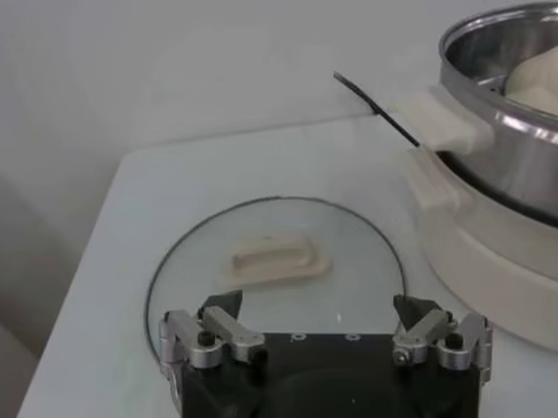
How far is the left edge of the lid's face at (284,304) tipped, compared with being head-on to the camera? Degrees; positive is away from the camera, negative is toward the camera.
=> 6
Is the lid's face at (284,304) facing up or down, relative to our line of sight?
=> up
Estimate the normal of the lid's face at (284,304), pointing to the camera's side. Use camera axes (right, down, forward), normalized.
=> x=-0.09, y=-0.73, z=-0.68
